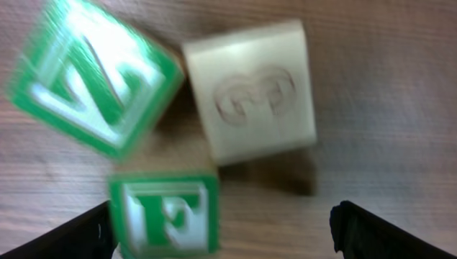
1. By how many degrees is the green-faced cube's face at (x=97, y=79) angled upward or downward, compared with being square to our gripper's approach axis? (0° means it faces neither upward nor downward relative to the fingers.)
9 degrees upward
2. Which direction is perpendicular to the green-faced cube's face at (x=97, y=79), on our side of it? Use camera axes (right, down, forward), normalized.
[0.08, 0.28, -0.96]
